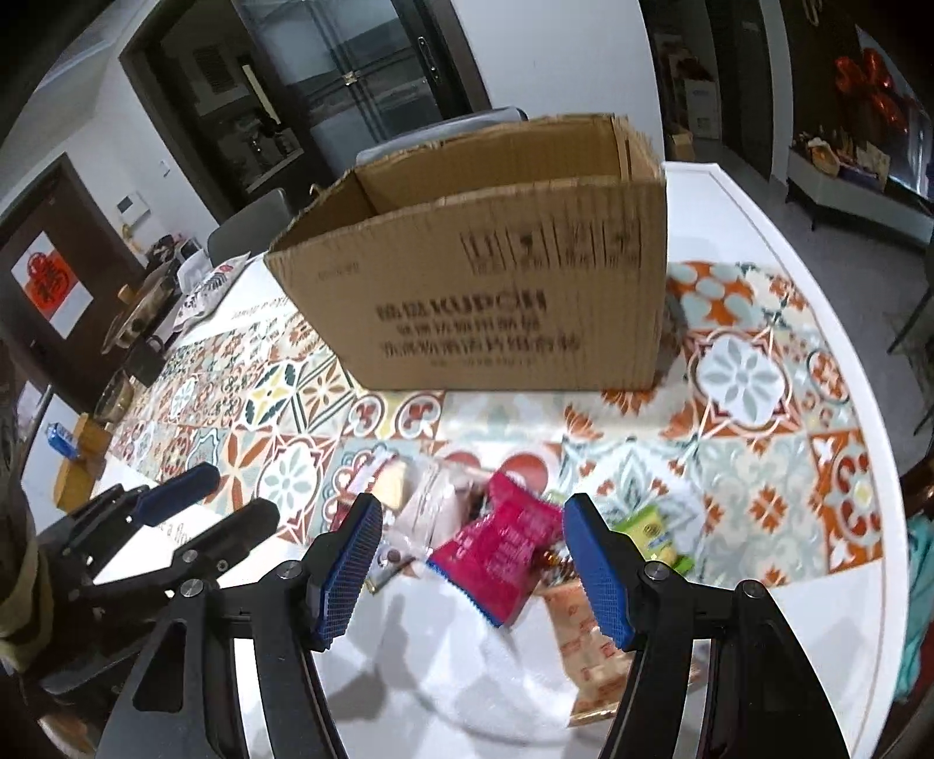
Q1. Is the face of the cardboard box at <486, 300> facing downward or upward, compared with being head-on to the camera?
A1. Downward.

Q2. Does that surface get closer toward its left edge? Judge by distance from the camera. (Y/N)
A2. N

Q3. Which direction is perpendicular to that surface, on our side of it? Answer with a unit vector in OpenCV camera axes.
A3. (-0.22, 0.82, -0.53)

